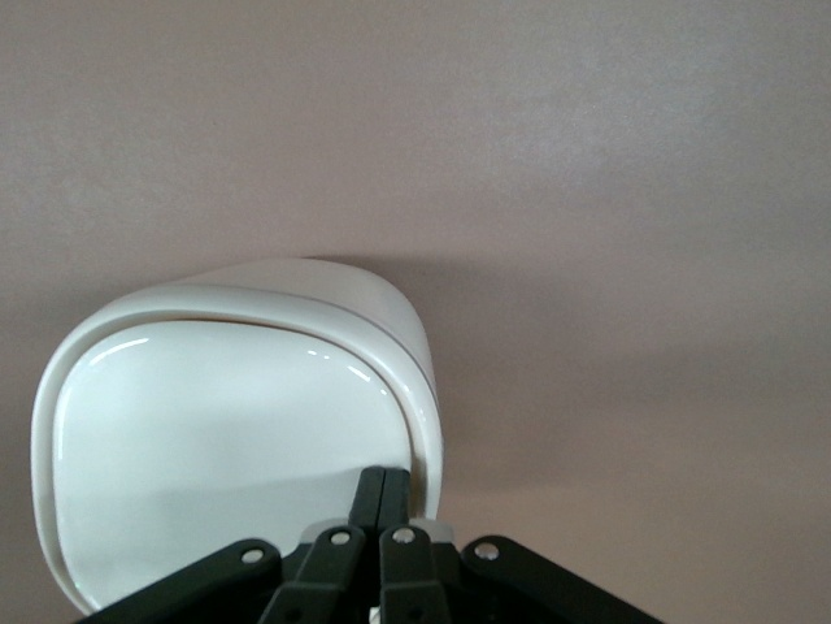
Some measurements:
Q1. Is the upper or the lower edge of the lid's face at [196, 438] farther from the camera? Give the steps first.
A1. Normal (right, down, forward): (0.00, 0.22, -0.98)
Result: The lower edge

